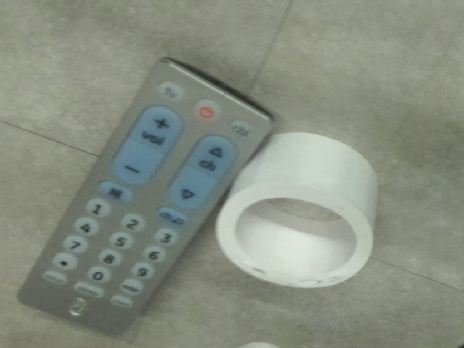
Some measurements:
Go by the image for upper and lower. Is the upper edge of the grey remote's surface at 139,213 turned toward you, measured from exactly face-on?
yes

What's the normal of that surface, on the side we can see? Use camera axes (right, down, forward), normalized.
x=-0.21, y=0.53, z=-0.82

